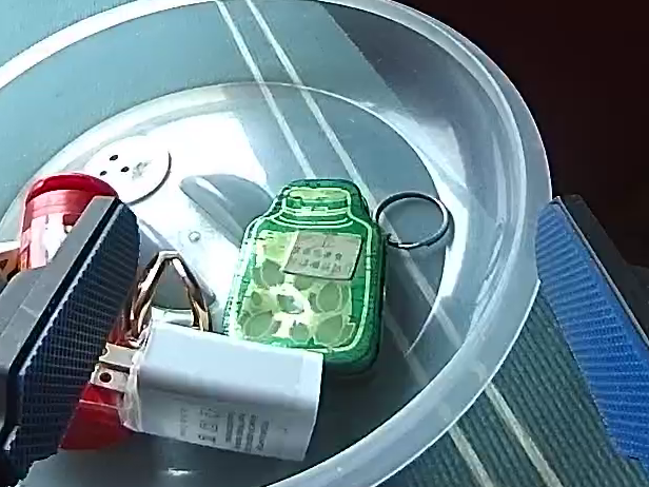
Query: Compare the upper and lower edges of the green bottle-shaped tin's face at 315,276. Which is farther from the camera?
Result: upper
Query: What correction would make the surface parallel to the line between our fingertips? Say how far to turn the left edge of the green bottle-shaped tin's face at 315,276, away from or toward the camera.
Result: turn it toward the camera by 6 deg
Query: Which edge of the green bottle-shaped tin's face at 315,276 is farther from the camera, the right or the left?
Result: left
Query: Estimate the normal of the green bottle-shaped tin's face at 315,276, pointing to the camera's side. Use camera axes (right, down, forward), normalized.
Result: [-0.12, -0.60, -0.79]
